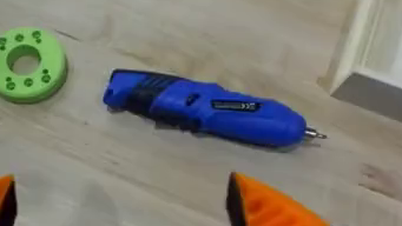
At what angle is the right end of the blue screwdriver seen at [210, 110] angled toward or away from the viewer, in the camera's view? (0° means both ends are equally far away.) Away from the viewer by 3 degrees
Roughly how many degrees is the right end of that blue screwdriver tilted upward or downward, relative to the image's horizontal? Downward by 13 degrees
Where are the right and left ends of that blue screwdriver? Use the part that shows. [325, 136] and [106, 86]
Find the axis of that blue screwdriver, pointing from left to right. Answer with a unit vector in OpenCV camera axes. [0.97, 0.24, 0.03]
